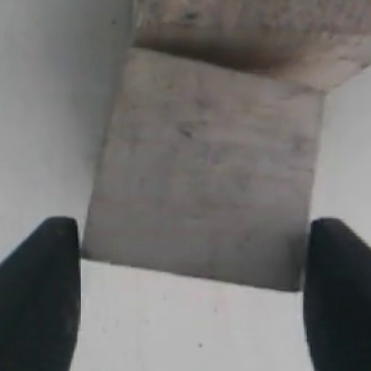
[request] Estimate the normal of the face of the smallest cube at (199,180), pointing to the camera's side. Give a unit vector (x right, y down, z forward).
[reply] (0.13, -0.06, -0.99)
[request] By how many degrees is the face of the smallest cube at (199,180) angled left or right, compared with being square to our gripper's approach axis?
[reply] right by 8°
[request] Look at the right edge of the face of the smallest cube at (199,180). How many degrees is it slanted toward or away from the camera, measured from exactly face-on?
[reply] away by 9°
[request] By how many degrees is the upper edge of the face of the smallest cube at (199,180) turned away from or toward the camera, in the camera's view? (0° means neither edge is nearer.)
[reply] away by 4°
